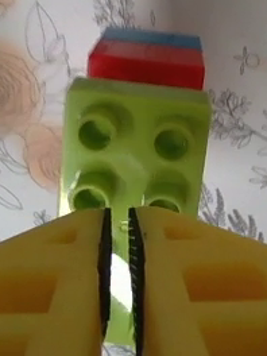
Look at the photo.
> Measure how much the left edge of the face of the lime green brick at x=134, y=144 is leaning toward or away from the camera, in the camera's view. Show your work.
Normal (right, down, forward): x=0.03, y=0.43, z=-0.90
Result: Toward the camera by 2 degrees
